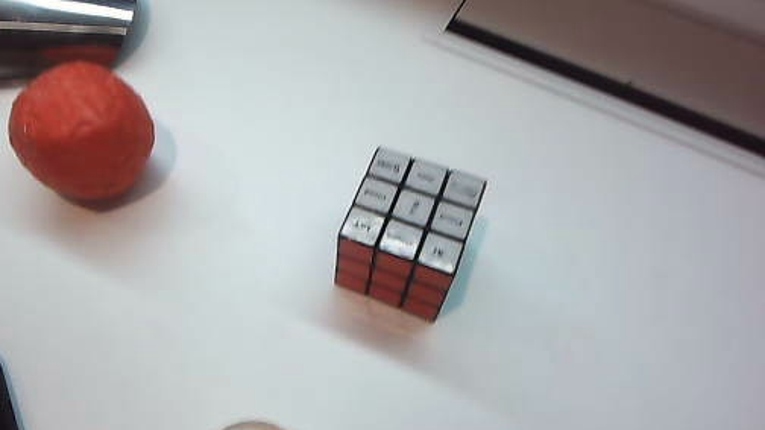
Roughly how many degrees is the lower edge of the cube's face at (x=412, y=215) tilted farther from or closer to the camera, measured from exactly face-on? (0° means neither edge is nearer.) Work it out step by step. Normal (right, down, forward): [0.09, -0.51, -0.86]
Result: closer by 31°
